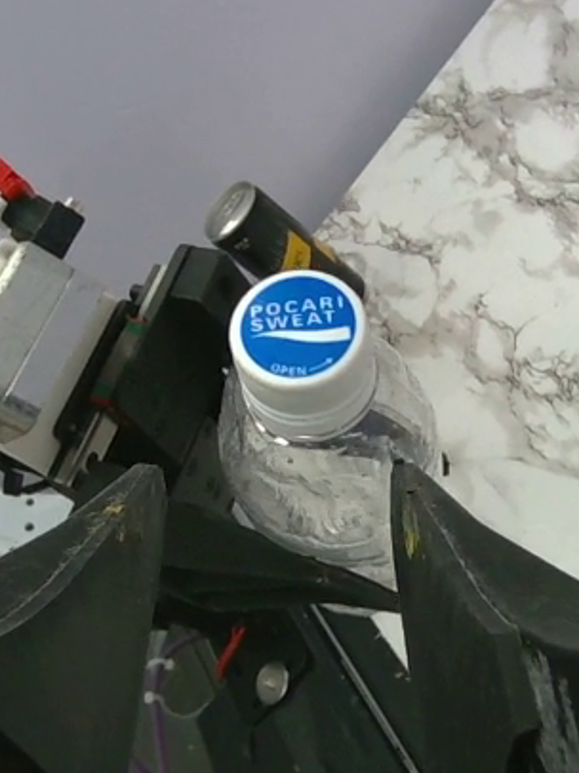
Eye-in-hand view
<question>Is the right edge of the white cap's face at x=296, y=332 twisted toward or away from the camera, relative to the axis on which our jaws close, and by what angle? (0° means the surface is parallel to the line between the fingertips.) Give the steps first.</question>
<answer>Normal (right, down, forward): x=-0.13, y=-0.38, z=-0.92
Line between the fingertips: x=1.00, y=-0.01, z=-0.02
Result: Toward by 6 degrees</answer>
